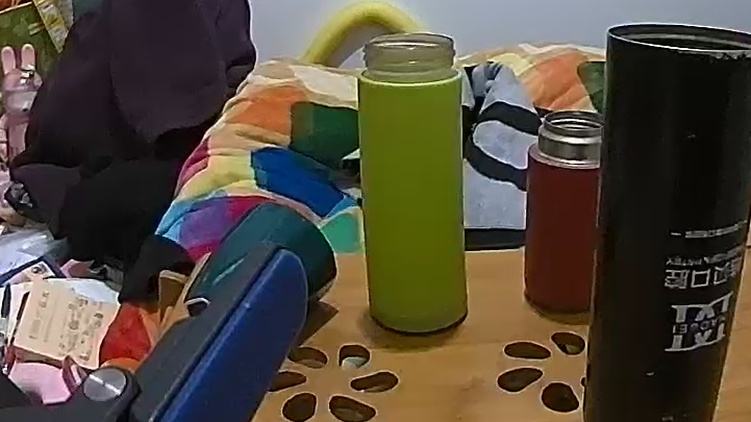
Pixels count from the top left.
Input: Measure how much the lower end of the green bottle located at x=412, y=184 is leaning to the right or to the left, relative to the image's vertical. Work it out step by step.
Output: Ends: lower x=424, y=336; upper x=407, y=32
Result: 3 degrees right
